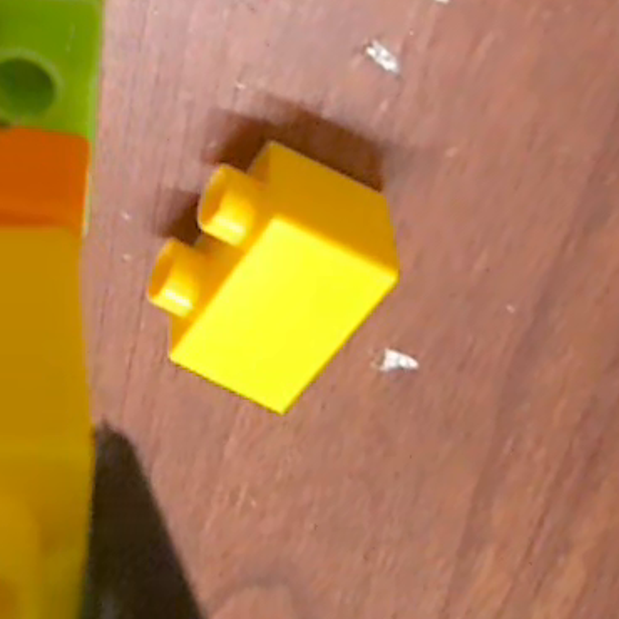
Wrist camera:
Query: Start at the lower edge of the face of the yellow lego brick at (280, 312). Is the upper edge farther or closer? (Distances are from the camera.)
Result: Closer
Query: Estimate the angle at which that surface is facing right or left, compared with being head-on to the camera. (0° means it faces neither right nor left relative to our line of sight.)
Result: 4° right
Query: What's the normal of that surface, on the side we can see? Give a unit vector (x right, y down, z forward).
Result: (0.06, 0.74, -0.67)
